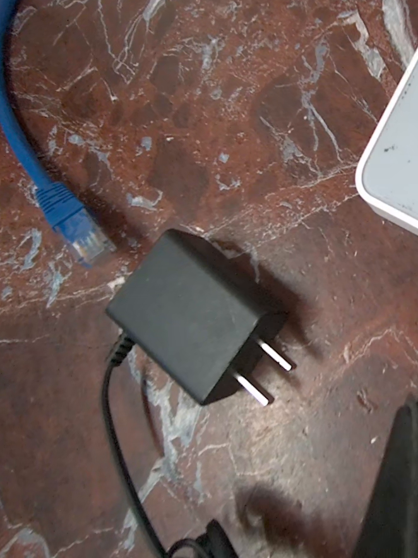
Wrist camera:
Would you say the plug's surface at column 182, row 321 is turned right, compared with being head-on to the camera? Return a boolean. False
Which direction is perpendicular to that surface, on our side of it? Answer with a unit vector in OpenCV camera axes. (-0.48, -0.10, -0.87)
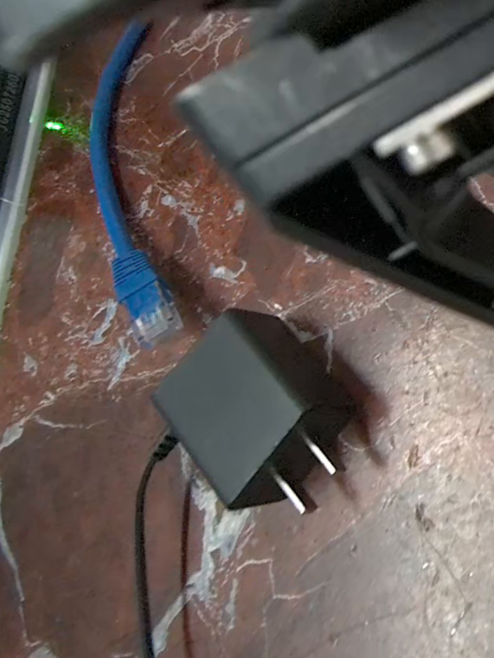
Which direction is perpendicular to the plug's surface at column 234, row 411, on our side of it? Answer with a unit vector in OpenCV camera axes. (-0.66, -0.16, -0.73)
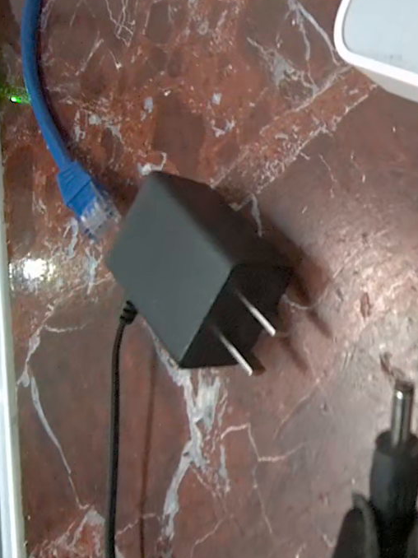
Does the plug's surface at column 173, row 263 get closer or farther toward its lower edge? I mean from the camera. Closer.
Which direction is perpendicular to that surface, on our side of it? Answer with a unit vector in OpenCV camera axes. (-0.71, -0.11, -0.69)
